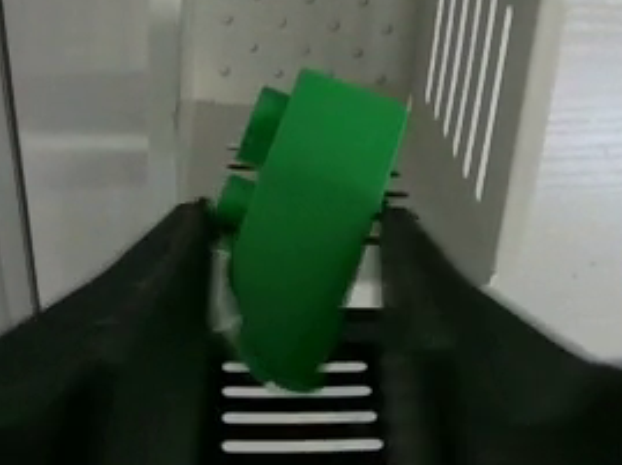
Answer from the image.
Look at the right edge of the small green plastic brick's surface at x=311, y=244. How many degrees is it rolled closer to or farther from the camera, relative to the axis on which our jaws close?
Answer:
farther by 6 degrees
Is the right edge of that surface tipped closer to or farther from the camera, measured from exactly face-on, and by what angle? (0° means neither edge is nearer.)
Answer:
farther by 5 degrees
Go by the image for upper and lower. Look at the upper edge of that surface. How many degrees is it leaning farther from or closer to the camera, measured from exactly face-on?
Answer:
farther by 3 degrees
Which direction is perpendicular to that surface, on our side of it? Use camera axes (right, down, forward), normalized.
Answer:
[0.09, -0.06, -0.99]
